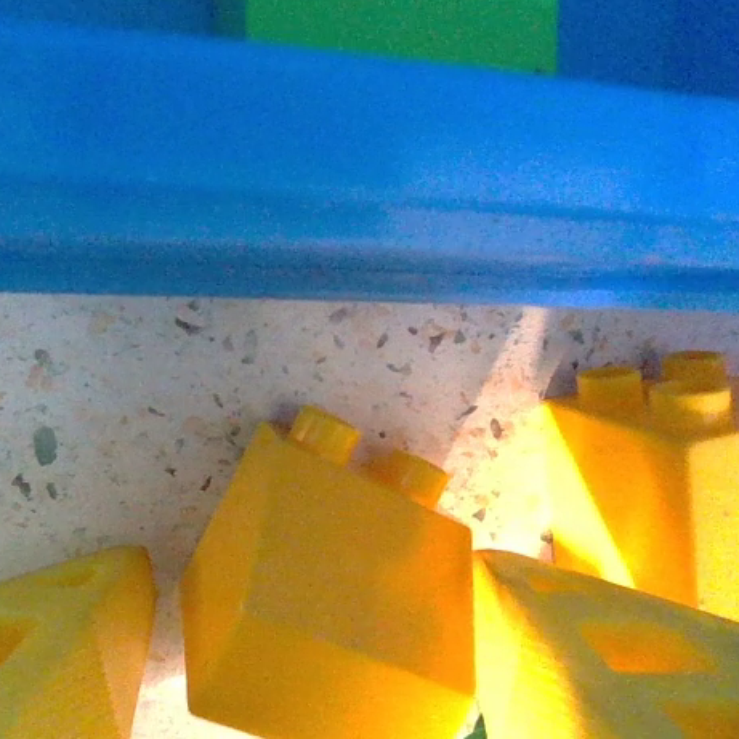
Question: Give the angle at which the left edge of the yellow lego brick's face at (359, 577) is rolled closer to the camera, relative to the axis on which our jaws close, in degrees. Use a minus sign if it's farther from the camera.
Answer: 25

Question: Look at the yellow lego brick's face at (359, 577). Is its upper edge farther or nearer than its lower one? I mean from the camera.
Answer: farther

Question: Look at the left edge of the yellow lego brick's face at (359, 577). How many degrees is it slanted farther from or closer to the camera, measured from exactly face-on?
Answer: closer to the camera by 30°

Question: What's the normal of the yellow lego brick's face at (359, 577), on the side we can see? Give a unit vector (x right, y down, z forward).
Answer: (0.50, -0.46, -0.74)

